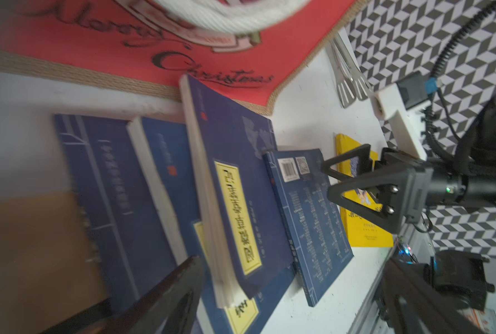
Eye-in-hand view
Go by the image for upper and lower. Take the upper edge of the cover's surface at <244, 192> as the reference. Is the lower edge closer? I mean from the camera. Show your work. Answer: Normal (right, down, forward): [0.72, -0.33, -0.62]
Result: Yes
